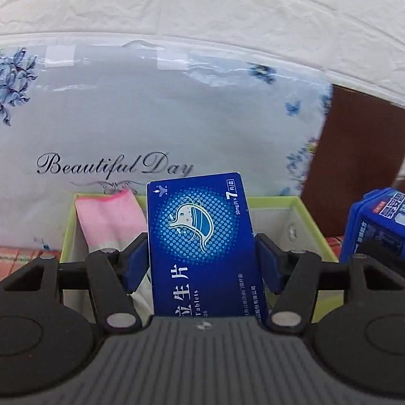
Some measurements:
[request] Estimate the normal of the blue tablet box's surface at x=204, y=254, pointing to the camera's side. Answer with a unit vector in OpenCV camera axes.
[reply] x=-0.01, y=-0.39, z=-0.92
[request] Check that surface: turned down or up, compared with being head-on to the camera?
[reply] Up.
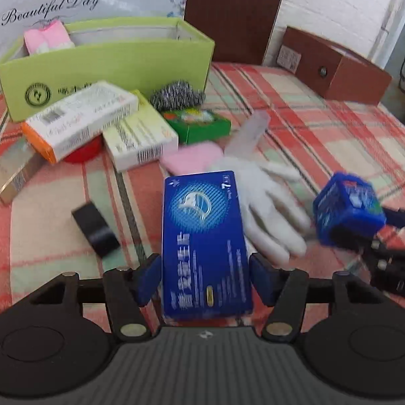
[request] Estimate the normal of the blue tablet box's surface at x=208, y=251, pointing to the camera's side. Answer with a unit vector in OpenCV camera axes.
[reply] x=-0.11, y=-0.52, z=-0.85
